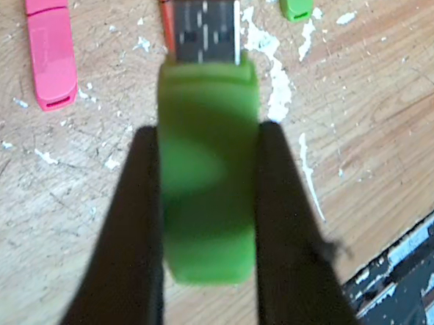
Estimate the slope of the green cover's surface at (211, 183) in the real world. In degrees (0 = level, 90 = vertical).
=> 27°
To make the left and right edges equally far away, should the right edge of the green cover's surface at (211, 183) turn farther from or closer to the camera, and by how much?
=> 0°
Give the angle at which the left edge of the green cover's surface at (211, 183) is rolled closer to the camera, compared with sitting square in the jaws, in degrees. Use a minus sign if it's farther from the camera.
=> 1
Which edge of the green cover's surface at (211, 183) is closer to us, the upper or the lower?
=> upper
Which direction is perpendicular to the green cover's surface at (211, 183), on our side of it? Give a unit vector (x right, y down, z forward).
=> (0.02, 0.48, -0.87)
